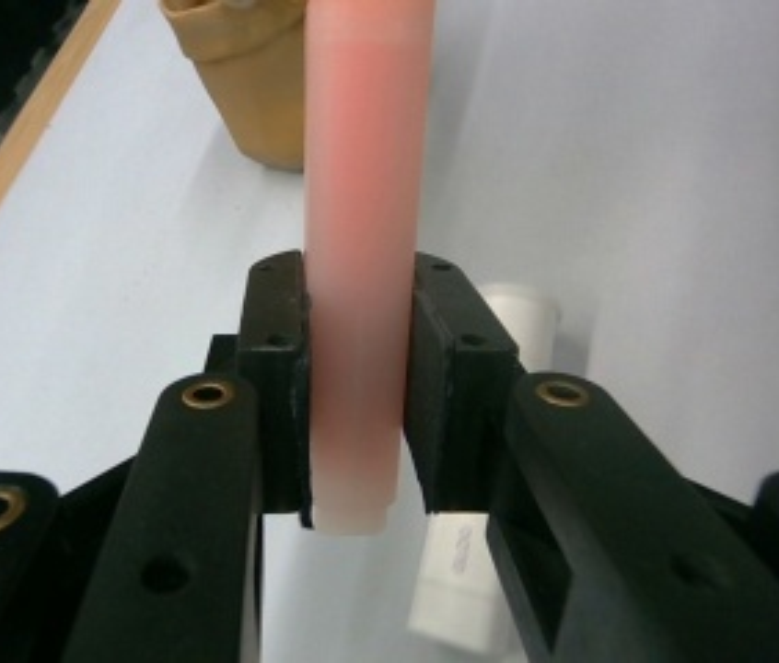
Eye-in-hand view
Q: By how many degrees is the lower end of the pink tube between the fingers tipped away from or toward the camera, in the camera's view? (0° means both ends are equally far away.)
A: Away from the camera by 14°
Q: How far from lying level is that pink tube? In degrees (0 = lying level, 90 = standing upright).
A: 41°
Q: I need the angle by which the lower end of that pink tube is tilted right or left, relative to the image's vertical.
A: Left by 1°
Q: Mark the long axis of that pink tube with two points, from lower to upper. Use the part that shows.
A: column 356, row 533 and column 365, row 0
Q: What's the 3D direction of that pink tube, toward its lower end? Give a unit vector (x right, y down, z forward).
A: (-0.03, 0.96, 0.29)
